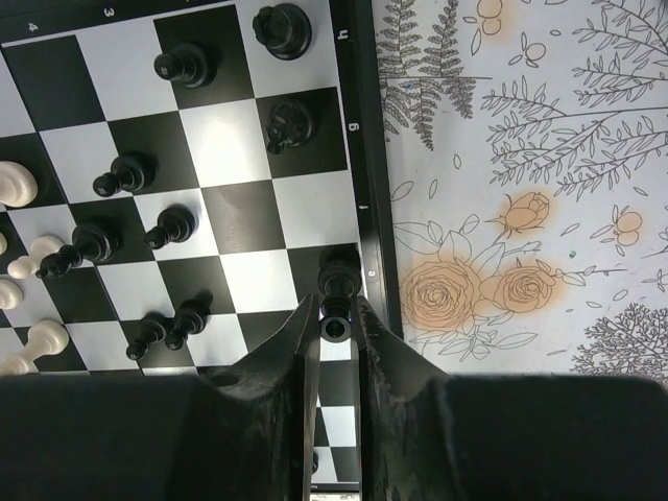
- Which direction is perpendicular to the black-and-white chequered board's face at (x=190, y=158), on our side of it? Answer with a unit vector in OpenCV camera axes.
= x=-0.11, y=0.42, z=-0.90
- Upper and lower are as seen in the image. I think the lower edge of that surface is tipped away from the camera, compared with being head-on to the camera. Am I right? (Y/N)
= Y
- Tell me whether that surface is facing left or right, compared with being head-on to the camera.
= Left
